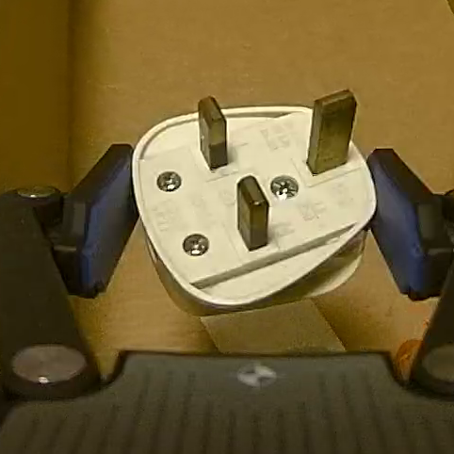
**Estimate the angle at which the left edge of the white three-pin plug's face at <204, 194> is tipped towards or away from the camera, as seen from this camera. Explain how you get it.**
Normal (right, down, forward): x=-0.10, y=-0.45, z=-0.89
Result: away by 8°

